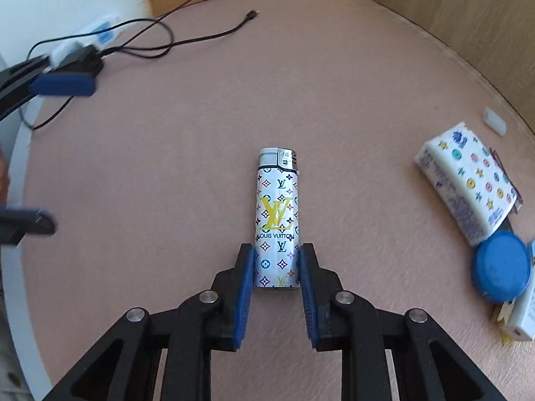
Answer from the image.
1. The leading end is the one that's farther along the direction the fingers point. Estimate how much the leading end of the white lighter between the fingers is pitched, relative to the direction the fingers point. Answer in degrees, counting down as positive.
-48
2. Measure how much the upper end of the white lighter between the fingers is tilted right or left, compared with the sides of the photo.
0°
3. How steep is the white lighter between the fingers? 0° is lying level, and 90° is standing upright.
1°
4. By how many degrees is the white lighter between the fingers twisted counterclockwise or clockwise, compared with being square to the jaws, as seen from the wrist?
0°
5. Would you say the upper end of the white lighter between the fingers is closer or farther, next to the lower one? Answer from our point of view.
farther
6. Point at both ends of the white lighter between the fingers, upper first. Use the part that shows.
x=276, y=148 and x=276, y=288
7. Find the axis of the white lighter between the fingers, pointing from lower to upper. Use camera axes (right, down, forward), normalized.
x=0.02, y=-0.91, z=0.42
